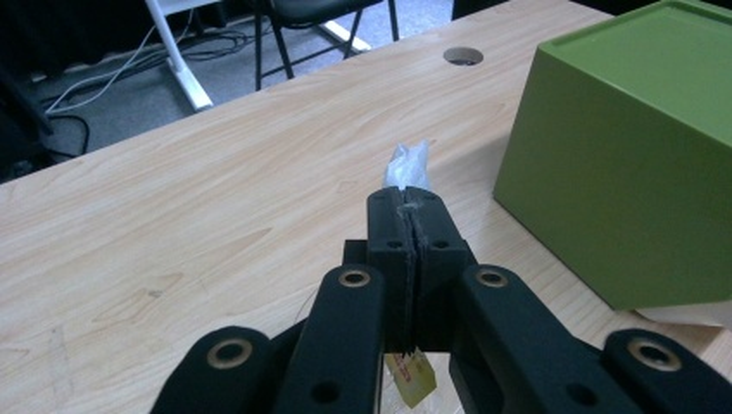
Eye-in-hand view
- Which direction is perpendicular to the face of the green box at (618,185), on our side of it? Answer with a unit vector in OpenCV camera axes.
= x=-0.87, y=0.39, z=-0.30
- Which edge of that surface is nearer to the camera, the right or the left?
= Right.
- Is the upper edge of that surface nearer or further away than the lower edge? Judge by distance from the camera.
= Nearer.
